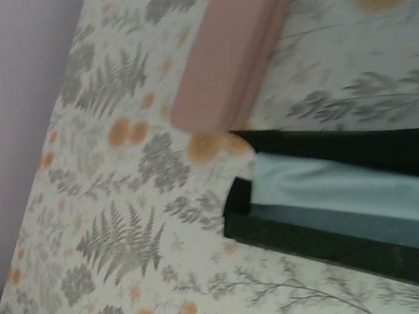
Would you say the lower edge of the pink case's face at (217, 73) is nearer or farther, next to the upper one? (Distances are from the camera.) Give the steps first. Normal (right, down, forward): x=-0.63, y=-0.29, z=-0.72
Result: nearer
